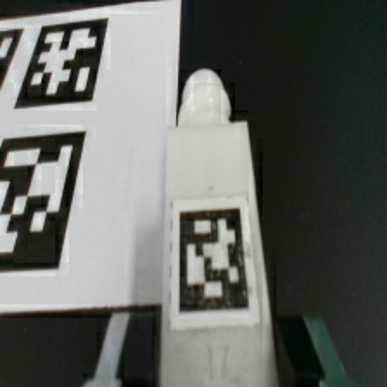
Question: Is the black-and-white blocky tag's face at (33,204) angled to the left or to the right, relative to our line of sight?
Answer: left

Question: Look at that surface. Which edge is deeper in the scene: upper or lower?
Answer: upper

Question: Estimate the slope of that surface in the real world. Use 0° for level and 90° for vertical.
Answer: 0°

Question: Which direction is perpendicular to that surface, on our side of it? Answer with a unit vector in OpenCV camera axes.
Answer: x=-0.08, y=-0.62, z=-0.78

